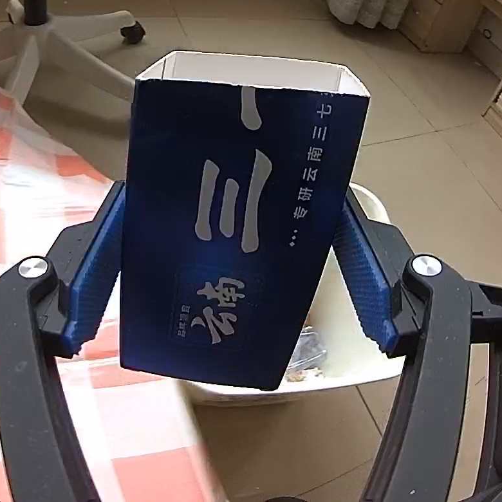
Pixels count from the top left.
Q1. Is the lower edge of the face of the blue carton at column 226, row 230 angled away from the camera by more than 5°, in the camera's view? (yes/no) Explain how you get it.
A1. Normal (right, down, forward): x=0.02, y=0.51, z=-0.86
Result: Yes

